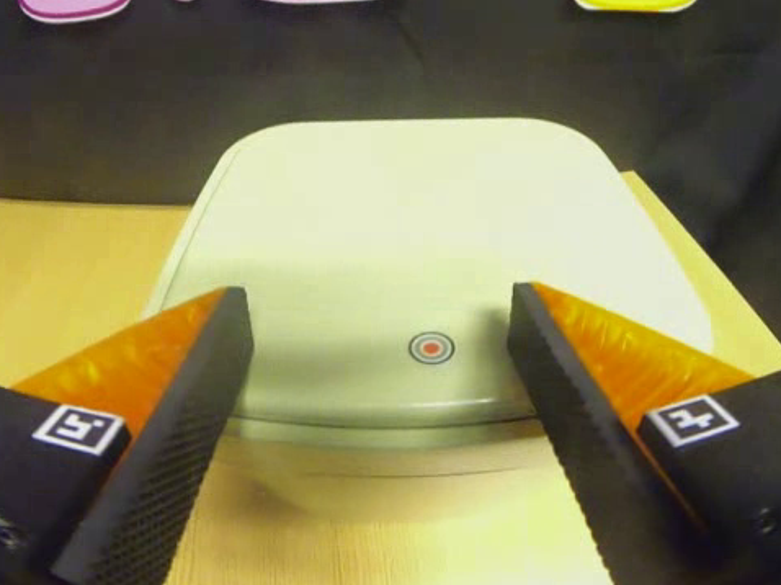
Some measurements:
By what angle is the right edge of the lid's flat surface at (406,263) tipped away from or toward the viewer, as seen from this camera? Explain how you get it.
Normal (right, down, forward): x=-0.01, y=-0.65, z=-0.76
Result: 1 degree away from the viewer

